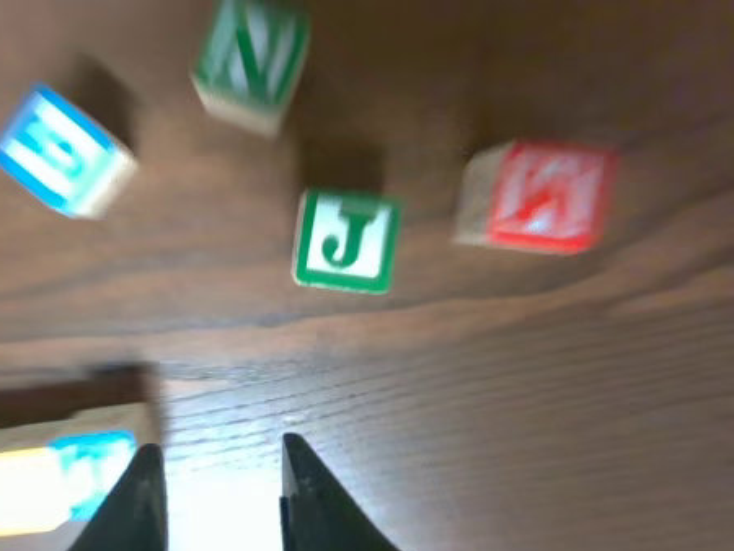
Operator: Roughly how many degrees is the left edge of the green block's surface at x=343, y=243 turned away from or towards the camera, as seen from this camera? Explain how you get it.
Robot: Normal (right, down, forward): (0.18, 0.10, -0.98)
Result: 8 degrees towards the camera
